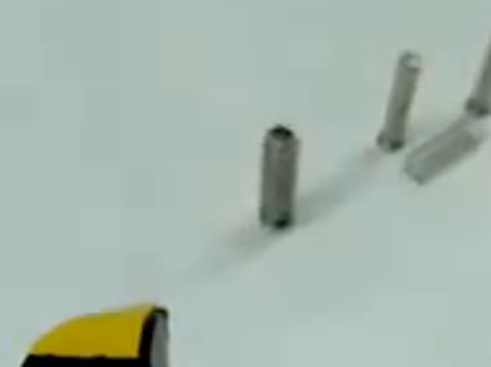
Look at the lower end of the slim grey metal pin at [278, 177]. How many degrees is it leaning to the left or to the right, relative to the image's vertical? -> 5 degrees left
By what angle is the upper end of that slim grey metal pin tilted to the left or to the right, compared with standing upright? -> 2 degrees right
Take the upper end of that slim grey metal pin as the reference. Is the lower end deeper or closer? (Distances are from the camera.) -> Deeper
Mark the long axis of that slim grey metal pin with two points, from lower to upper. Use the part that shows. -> [274, 228] and [283, 125]
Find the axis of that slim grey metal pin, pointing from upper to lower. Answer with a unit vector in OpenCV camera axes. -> x=-0.02, y=0.67, z=0.74
